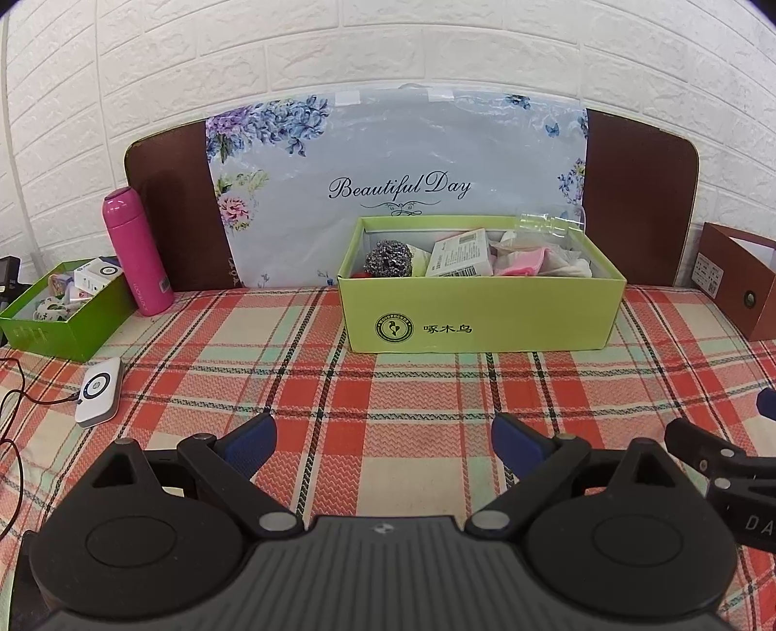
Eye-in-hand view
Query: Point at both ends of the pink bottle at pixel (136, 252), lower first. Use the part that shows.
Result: (161, 313) and (116, 190)
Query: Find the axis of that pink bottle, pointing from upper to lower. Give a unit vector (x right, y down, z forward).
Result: x=0.04, y=0.80, z=0.60
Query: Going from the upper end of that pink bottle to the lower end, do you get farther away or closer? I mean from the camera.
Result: Farther away.
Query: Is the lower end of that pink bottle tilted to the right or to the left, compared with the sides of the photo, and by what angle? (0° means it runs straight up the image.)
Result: To the right by 20 degrees.
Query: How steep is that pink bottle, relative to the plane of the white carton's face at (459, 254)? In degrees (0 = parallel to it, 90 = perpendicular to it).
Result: 69 degrees.
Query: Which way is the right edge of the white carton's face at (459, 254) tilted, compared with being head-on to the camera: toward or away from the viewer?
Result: Toward the viewer.
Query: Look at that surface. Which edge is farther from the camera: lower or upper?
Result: The upper edge.
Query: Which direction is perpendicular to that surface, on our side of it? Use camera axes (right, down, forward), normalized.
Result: x=-0.36, y=-0.84, z=-0.42
